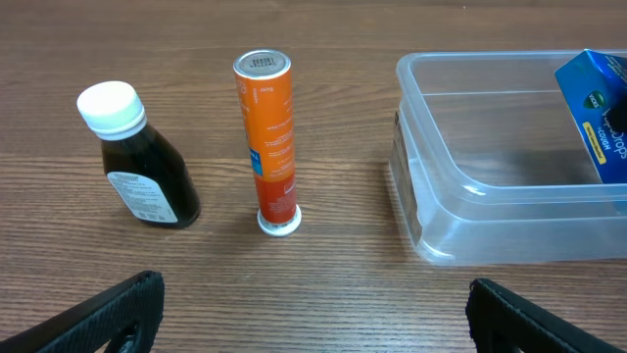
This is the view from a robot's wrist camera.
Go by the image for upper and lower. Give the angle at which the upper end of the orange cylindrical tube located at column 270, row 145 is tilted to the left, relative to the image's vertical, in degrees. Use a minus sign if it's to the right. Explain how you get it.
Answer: Ends: upper column 260, row 49; lower column 280, row 236
Result: 6
